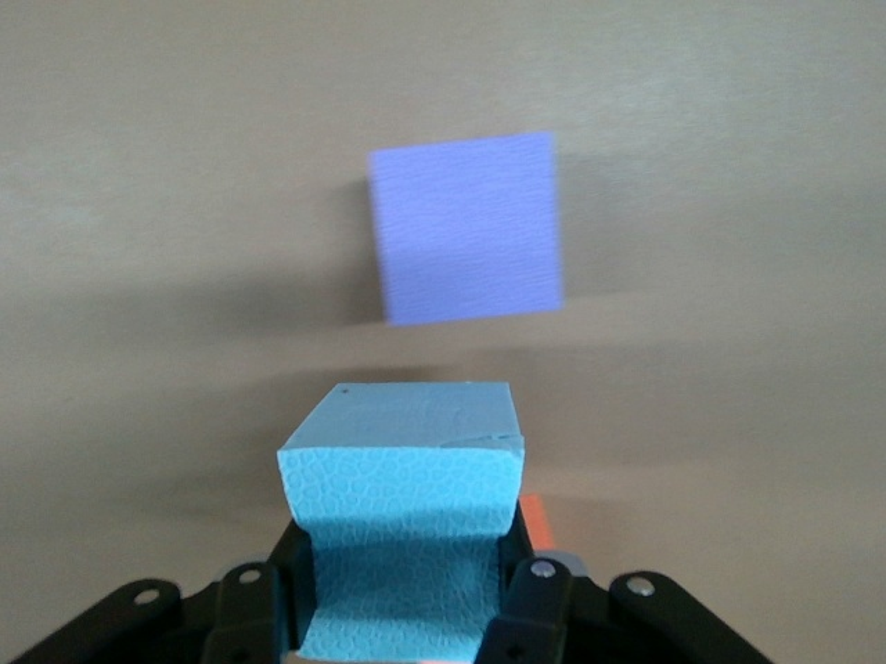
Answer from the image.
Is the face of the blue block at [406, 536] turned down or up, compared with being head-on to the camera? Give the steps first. Normal (right, down, forward): x=-0.04, y=0.30, z=-0.95
Result: down
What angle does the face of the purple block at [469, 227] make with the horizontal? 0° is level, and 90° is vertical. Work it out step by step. Normal (right, down, forward): x=-0.01, y=0.24, z=-0.97
Up: x=-0.01, y=0.23, z=-0.97
Result: 1 deg
